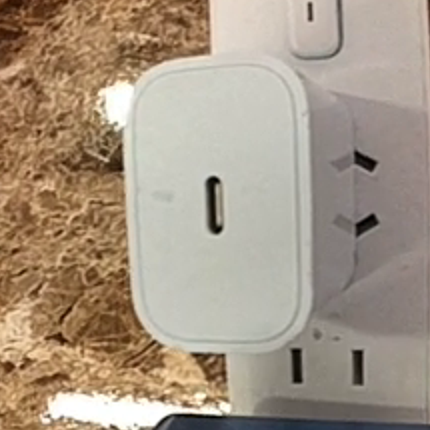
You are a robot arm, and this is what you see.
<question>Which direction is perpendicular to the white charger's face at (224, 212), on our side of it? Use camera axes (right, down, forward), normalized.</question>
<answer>x=-0.32, y=0.06, z=-0.95</answer>
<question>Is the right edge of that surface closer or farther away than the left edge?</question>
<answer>Closer</answer>
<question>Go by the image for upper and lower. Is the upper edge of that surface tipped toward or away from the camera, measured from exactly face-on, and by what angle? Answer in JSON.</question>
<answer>{"direction": "toward", "degrees": 4}</answer>
